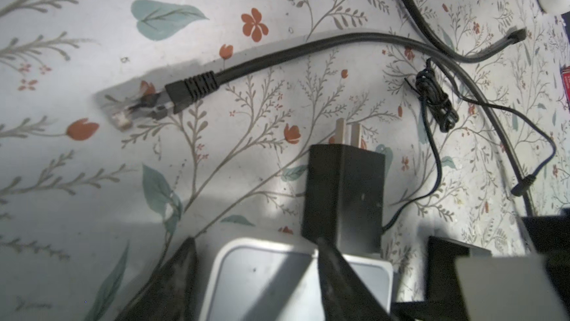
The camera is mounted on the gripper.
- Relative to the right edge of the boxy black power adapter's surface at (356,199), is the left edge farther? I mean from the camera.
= no
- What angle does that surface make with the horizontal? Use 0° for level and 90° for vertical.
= 1 deg
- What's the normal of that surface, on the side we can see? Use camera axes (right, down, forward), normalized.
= x=0.52, y=0.05, z=-0.85
